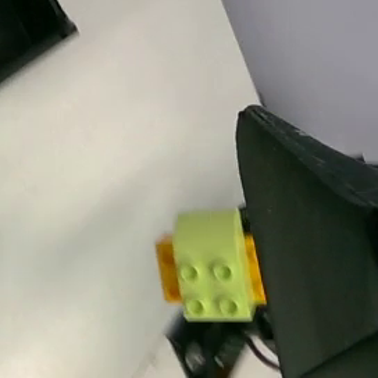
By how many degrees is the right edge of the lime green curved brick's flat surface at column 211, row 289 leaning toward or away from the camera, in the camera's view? Toward the camera by 6°.
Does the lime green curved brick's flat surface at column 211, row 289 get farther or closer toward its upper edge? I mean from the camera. Closer.
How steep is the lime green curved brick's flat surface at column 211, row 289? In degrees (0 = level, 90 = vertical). 63°.
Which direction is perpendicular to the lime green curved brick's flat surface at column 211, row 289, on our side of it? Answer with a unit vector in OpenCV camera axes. (-0.13, 0.24, -0.96)
